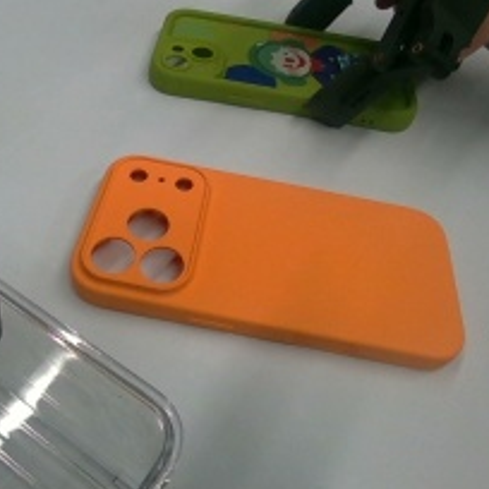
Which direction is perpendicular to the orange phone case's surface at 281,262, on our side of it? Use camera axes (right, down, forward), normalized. (0.18, -0.58, -0.79)
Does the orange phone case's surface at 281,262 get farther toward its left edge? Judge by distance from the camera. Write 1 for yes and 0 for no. 0
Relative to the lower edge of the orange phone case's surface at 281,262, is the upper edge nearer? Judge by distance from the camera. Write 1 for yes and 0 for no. 0
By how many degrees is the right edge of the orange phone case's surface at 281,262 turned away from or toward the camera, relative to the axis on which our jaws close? 7° away from the camera.
